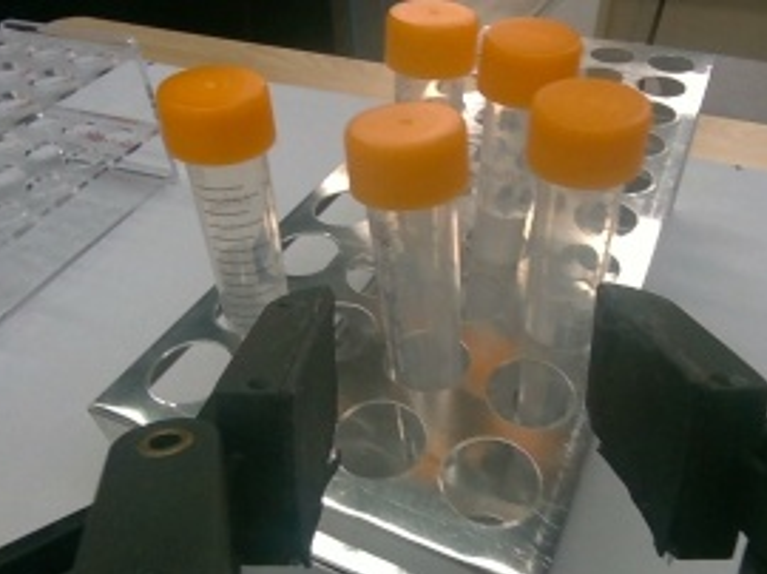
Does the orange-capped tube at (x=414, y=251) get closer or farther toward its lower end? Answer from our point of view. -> Farther.
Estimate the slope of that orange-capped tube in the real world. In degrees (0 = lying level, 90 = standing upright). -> 87 deg.
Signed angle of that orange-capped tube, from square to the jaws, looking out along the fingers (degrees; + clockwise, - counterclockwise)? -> -4
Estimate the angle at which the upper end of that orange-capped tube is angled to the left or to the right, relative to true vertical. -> To the left by 3 deg.
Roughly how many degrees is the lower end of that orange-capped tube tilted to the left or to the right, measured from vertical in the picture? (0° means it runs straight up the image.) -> To the right by 5 deg.
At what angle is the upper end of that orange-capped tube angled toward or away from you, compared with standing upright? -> Away from me by 1 deg.
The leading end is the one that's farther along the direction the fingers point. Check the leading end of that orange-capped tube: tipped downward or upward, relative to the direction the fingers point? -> Downward.
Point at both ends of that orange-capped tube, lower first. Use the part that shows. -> (x=425, y=390) and (x=402, y=104)
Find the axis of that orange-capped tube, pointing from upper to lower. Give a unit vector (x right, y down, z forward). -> x=0.10, y=0.77, z=0.64
